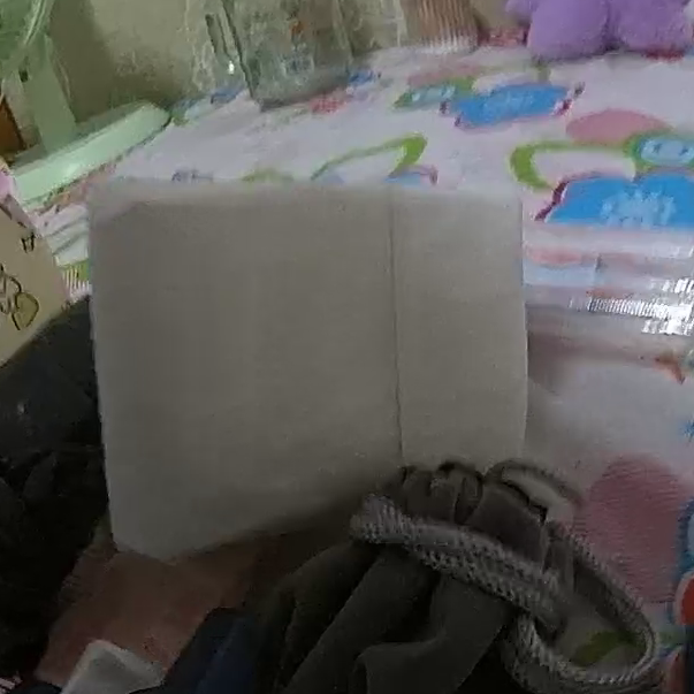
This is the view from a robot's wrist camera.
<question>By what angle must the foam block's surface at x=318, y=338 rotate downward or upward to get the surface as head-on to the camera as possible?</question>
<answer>Turn it upward by 7 degrees</answer>
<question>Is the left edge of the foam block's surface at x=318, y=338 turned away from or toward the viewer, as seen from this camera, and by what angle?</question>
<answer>Toward the viewer by 23 degrees</answer>
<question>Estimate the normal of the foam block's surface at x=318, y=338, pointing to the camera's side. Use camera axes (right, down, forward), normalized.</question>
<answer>x=0.42, y=0.12, z=-0.90</answer>
